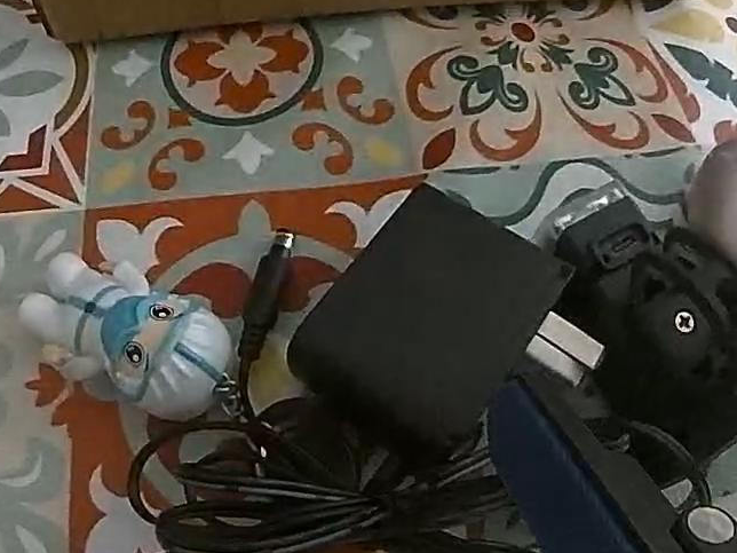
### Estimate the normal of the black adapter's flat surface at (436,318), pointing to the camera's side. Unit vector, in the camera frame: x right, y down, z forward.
(0.05, -0.54, -0.84)

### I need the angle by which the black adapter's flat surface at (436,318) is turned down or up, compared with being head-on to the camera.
Up by 29°.

